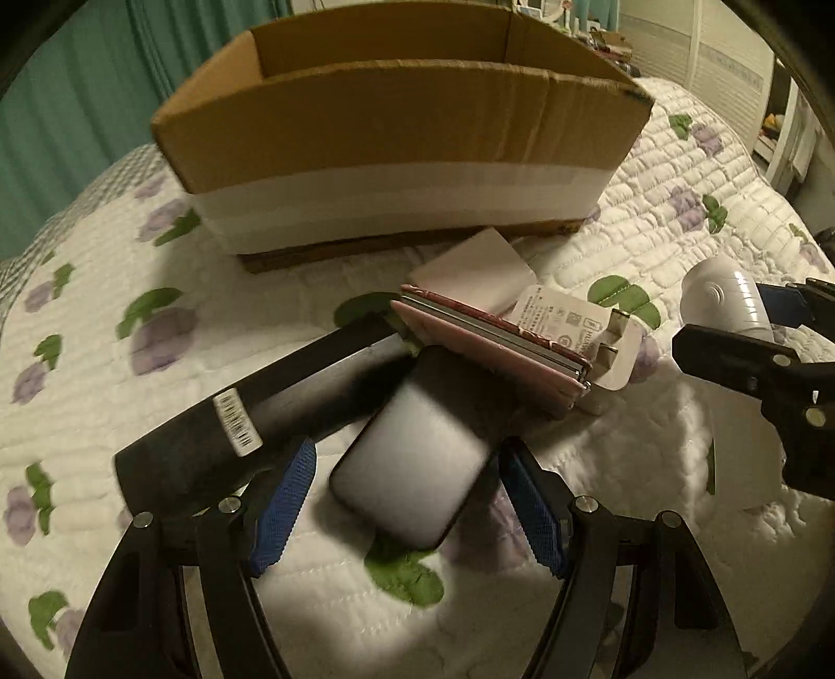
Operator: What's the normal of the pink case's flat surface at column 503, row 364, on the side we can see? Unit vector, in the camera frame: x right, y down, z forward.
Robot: x=-0.49, y=0.84, z=-0.24
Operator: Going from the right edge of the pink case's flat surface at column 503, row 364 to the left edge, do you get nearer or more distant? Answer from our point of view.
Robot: More distant.
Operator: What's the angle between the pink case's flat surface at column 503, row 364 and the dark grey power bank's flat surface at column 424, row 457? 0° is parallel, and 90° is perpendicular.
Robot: 78 degrees.
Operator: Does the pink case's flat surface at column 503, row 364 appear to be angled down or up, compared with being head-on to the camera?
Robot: Down.
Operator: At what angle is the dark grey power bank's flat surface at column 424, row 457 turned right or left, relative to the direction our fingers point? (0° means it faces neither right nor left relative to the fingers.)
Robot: 2 degrees right.
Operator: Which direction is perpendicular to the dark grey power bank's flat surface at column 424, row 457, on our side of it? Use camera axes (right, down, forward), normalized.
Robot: x=0.08, y=-0.45, z=-0.89
